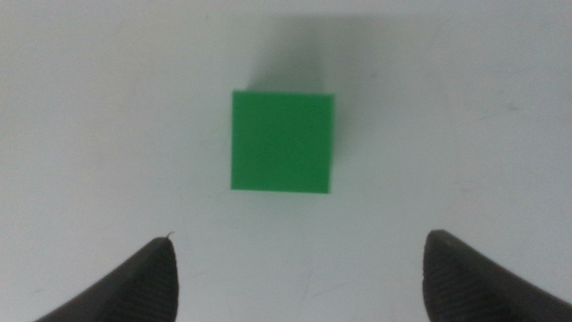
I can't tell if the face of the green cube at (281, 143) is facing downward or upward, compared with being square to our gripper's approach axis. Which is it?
up

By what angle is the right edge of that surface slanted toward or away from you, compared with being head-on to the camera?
0°

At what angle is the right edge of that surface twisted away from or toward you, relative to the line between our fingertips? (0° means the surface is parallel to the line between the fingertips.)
1° away

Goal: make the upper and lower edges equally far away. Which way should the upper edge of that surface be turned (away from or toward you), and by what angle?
turn it 4° away from me

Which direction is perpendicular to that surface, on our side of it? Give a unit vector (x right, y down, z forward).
[0.01, 0.12, -0.99]

